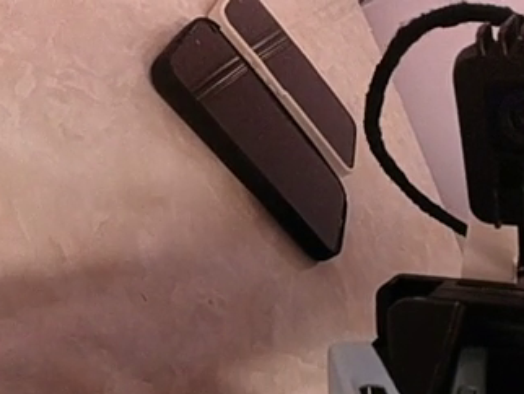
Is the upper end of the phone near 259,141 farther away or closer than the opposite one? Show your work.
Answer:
Ends: upper 171,37; lower 346,246
Axis, lower to upper (right, down, forward): x=-0.62, y=-0.71, z=-0.33
Result: Closer
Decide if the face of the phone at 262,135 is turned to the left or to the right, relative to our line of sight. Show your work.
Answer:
Normal (right, down, forward): x=0.76, y=-0.43, z=-0.49
Result: To the right
